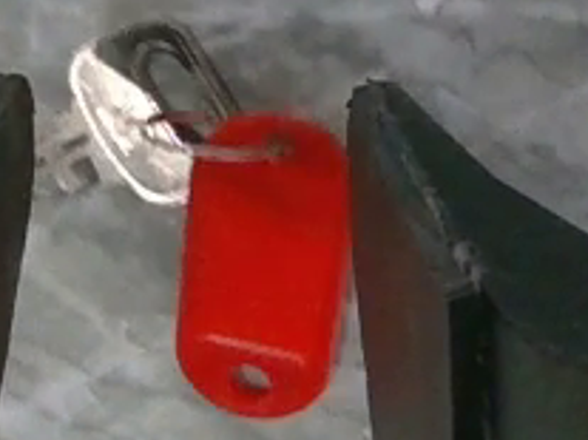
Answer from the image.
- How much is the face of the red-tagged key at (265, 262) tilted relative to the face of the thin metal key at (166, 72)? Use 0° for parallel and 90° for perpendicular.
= 4°
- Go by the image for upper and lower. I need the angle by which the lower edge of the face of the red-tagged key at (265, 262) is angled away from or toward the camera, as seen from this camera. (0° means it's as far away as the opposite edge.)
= away by 26°
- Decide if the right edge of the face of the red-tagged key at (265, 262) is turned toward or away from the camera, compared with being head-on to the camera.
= toward
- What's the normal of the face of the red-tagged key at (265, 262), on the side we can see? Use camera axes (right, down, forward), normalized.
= x=-0.17, y=0.40, z=-0.90
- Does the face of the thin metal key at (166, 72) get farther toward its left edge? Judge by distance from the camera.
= yes
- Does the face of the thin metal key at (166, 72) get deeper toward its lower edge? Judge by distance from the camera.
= yes
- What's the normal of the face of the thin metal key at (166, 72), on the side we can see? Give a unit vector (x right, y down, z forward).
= x=-0.22, y=0.43, z=-0.88
